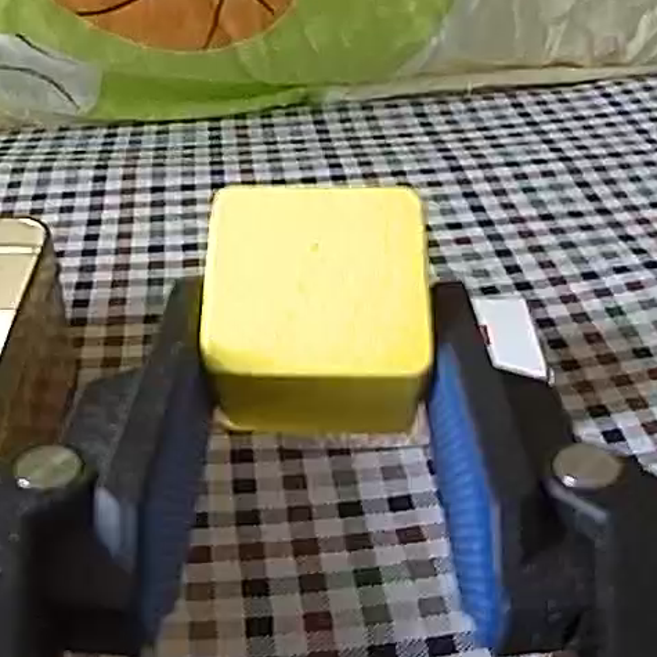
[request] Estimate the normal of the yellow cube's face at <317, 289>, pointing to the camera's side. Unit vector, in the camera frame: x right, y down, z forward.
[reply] x=-0.01, y=-0.36, z=-0.93
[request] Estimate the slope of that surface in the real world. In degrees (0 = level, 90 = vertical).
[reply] 31°
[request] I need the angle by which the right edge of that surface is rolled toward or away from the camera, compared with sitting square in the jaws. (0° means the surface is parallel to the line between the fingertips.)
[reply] 2° toward
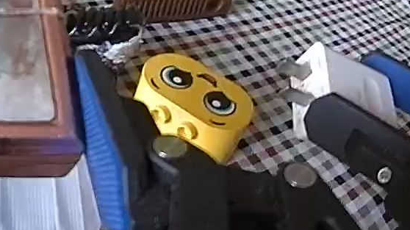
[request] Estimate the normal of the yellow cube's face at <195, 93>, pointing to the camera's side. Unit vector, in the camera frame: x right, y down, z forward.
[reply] x=0.31, y=-0.68, z=-0.67
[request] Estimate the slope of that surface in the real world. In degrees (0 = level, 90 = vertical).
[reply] 2°
